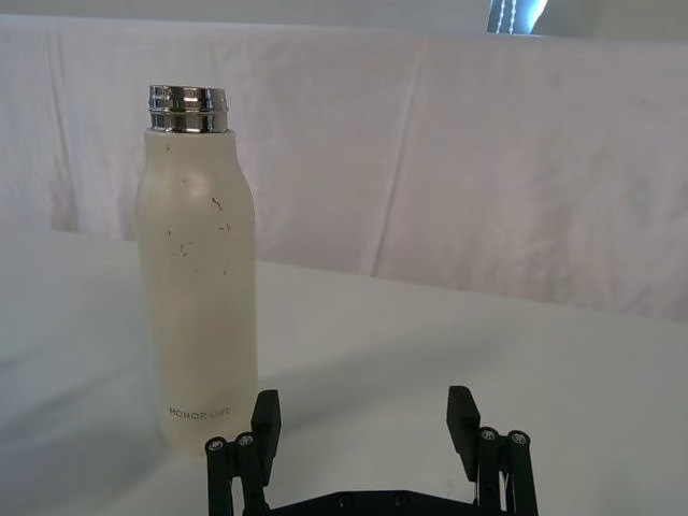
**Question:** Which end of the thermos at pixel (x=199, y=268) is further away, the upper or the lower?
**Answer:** Lower

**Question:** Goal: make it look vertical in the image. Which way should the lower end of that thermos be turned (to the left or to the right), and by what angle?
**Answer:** Turn it 3 deg left

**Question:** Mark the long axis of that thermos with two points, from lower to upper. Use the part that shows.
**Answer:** (x=210, y=450) and (x=189, y=85)

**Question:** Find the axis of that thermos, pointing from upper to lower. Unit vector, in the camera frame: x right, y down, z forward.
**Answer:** x=-0.04, y=0.96, z=0.27

